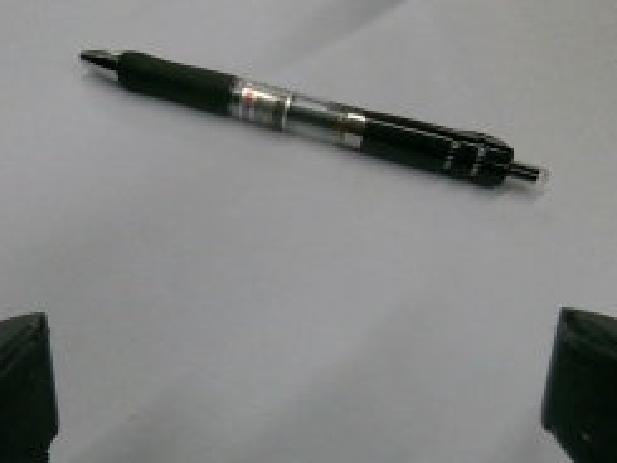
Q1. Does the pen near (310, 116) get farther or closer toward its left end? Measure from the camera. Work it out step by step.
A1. Ends: left (81, 58); right (546, 177)
Axis, right to left (right, down, forward): x=-0.95, y=-0.28, z=0.09
Result: Farther.

